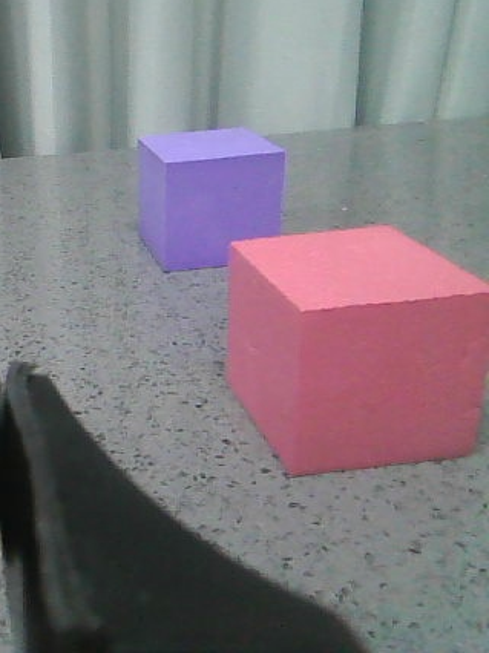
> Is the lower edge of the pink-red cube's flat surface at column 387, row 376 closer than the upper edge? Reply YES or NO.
NO
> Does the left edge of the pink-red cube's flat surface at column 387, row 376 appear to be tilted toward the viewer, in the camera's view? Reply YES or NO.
YES
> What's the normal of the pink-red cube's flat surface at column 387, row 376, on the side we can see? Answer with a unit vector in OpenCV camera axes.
x=0.34, y=0.44, z=-0.83
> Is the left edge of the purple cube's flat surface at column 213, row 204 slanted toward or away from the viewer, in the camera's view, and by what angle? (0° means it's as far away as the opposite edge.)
Toward by 18 degrees.
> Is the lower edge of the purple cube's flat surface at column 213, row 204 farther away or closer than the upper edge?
Farther away.
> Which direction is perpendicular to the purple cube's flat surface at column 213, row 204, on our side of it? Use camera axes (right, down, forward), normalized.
x=0.32, y=0.45, z=-0.83
